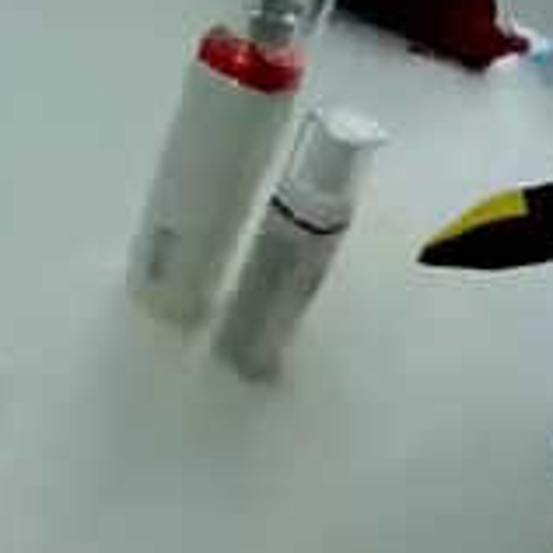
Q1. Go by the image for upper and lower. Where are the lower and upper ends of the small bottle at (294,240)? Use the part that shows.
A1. (238,370) and (349,109)

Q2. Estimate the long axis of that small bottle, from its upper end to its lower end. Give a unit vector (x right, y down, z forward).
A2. x=-0.34, y=0.80, z=0.50

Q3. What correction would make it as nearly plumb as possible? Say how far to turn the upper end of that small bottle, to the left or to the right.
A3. turn it 1° to the right

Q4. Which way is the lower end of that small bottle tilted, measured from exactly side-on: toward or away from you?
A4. away from me

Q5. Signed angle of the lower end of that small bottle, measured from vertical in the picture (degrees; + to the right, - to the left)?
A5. -23

